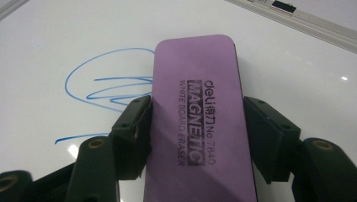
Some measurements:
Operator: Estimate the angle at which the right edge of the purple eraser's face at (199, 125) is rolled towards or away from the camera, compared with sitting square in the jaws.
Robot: 7 degrees towards
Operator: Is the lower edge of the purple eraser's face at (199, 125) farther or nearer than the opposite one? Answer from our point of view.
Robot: nearer
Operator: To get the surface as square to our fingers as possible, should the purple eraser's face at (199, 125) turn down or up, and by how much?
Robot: turn it 38 degrees down
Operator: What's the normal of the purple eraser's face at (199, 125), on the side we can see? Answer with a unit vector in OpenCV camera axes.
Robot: (-0.12, -0.34, -0.93)
